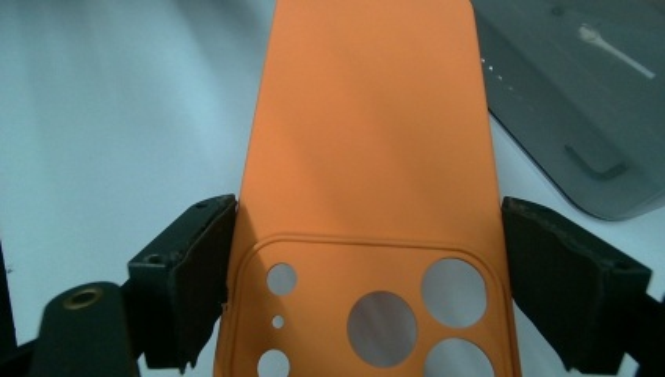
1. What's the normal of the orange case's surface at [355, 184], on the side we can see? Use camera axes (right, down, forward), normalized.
x=0.00, y=-0.37, z=-0.93
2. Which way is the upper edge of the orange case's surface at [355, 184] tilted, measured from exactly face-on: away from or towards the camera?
Away
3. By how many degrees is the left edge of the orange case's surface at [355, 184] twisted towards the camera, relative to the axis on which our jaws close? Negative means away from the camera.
-1
